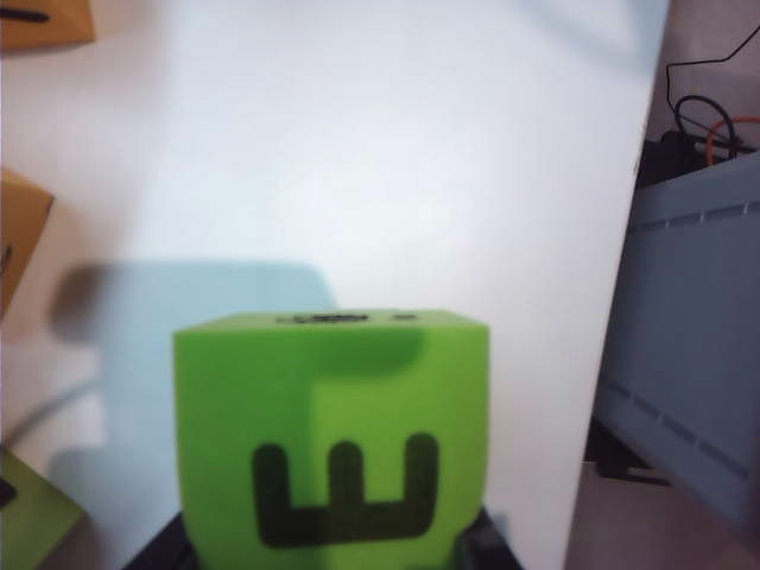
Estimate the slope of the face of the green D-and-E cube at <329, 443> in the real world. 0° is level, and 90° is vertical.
4 degrees
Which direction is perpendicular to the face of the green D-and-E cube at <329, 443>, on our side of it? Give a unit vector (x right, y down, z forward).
[0.06, 0.02, -1.00]
